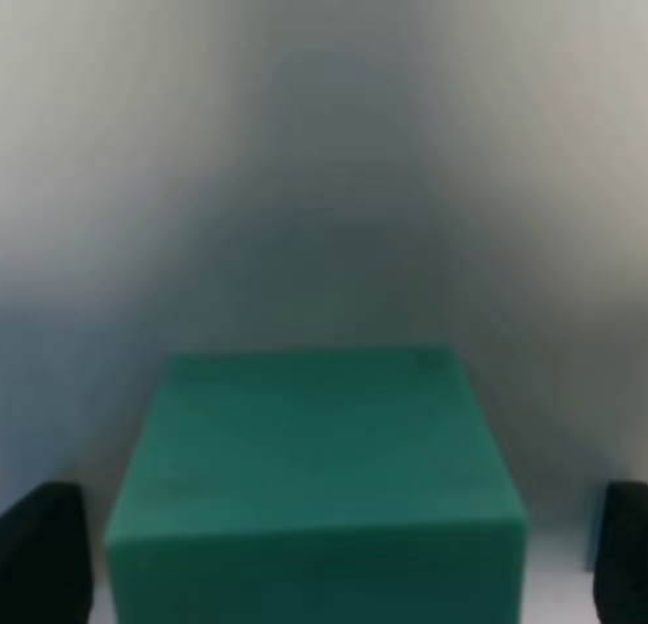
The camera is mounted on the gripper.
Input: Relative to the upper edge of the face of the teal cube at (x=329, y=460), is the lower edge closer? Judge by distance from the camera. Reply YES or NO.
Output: YES
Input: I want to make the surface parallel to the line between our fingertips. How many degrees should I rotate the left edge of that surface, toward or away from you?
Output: 0 degrees.
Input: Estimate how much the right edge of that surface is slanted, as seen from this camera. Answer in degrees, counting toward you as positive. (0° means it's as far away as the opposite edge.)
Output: 2
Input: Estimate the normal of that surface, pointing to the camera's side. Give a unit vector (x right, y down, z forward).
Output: (-0.02, -0.92, -0.39)
